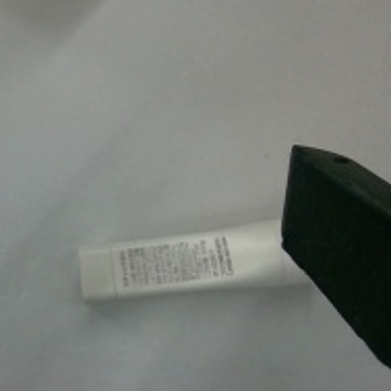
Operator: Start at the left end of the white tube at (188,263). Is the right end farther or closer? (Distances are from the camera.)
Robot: Farther
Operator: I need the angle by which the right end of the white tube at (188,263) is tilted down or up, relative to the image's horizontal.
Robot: Up by 5 degrees
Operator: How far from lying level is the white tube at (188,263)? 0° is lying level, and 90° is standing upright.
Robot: 2 degrees
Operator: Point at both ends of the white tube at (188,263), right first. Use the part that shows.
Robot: (304,252) and (80,273)
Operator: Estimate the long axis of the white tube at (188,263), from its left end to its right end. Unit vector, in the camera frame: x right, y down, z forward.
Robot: (0.98, -0.10, 0.18)
